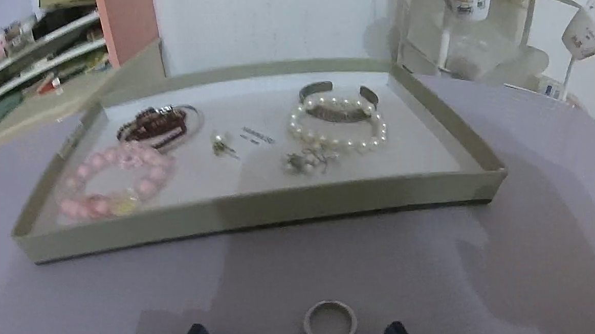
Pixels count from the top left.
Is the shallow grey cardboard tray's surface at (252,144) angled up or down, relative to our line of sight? up
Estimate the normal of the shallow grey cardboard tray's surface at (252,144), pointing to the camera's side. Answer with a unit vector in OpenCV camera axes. x=0.00, y=-0.79, z=-0.61
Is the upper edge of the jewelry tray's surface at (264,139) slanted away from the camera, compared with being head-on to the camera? yes
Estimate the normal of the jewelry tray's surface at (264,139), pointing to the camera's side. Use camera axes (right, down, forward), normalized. x=0.00, y=-0.78, z=-0.63
